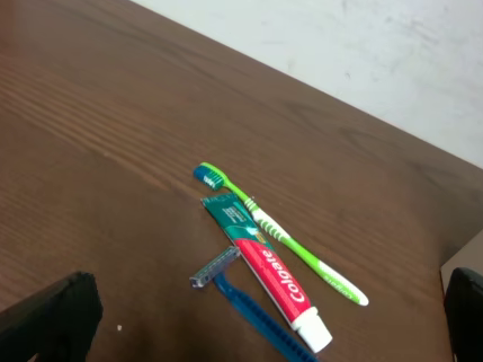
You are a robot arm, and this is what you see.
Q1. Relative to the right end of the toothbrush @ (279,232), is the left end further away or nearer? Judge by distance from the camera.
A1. Further away

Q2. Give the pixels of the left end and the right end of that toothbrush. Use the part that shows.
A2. (201,162) and (364,307)

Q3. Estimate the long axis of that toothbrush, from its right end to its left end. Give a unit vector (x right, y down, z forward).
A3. (-0.72, -0.62, 0.33)

